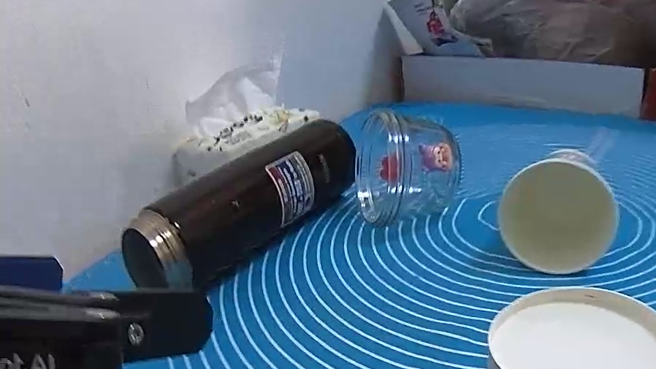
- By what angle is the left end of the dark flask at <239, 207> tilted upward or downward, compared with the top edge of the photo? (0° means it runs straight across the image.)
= 30° down
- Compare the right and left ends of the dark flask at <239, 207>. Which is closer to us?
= left
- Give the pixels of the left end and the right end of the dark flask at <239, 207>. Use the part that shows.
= <131, 277> and <354, 146>
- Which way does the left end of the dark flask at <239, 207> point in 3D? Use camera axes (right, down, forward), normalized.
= [-0.64, 0.35, -0.68]
